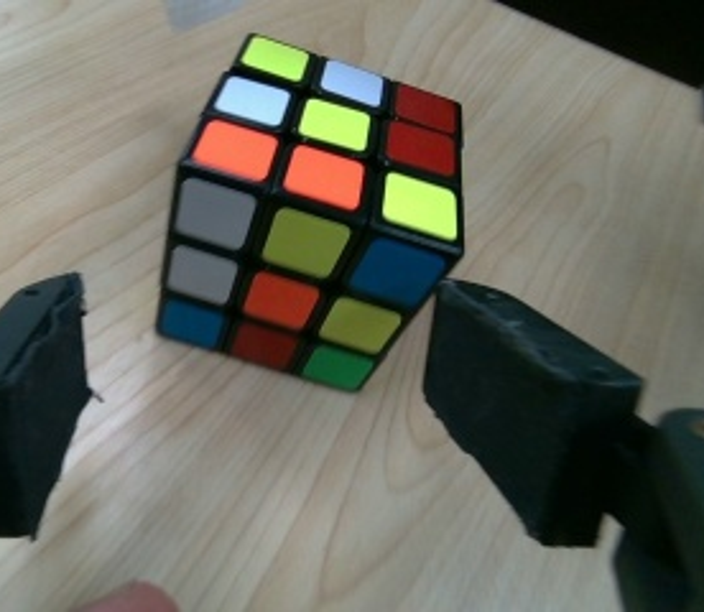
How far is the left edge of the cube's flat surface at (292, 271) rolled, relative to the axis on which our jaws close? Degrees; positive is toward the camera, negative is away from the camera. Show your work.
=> Normal (right, down, forward): [-0.07, 0.70, -0.71]
Line between the fingertips: [0.96, 0.00, 0.26]
Result: -15
